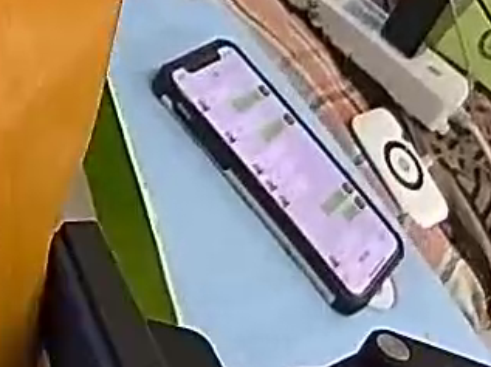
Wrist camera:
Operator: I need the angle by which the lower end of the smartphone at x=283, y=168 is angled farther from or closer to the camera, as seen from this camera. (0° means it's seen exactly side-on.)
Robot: closer to the camera by 2 degrees
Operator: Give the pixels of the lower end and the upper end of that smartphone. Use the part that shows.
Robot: x=384, y=288 and x=179, y=50
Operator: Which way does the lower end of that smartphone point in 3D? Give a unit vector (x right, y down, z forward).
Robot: (0.66, 0.75, -0.04)
